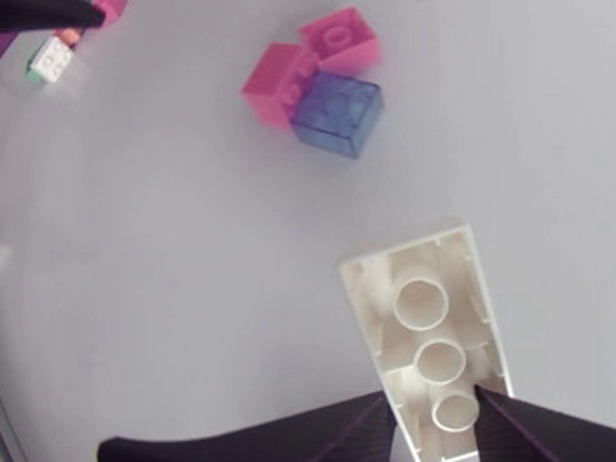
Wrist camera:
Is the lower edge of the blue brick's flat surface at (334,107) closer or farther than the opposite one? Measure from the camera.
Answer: Closer
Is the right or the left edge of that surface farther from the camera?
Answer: Left
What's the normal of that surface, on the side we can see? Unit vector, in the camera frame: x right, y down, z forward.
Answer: [-0.24, -0.25, -0.94]
